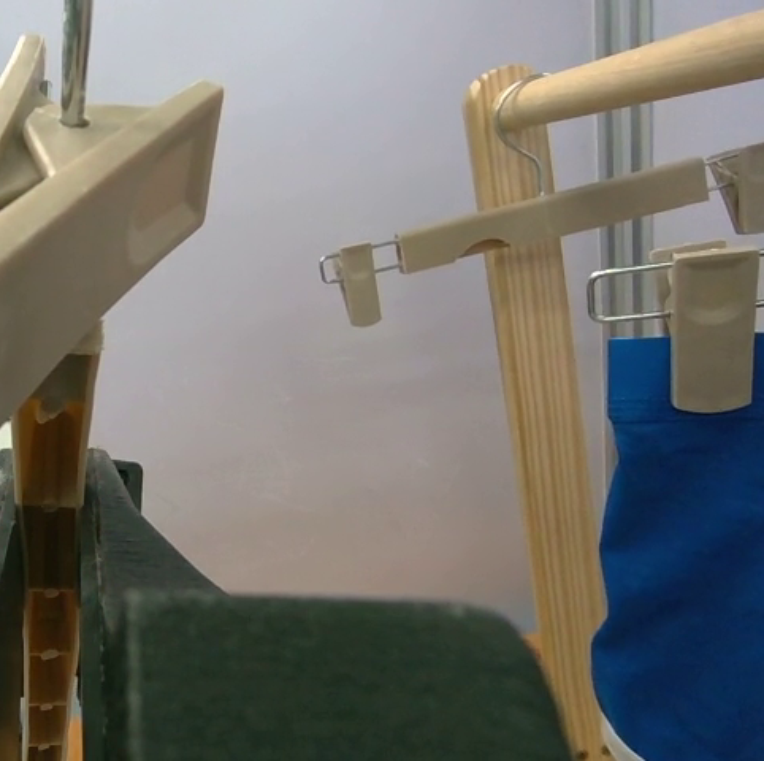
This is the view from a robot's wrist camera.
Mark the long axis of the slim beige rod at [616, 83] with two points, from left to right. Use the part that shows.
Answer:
[499, 113] and [763, 44]
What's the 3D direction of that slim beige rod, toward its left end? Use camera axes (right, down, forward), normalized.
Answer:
(-0.38, -0.23, 0.89)
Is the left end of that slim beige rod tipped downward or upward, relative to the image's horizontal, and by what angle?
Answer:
down by 15 degrees
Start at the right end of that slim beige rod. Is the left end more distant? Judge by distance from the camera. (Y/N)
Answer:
Y
